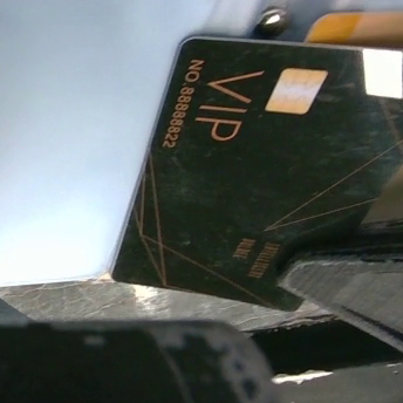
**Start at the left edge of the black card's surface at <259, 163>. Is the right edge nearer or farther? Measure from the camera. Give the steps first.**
Normal (right, down, forward): x=0.22, y=0.64, z=-0.73
Result: Farther

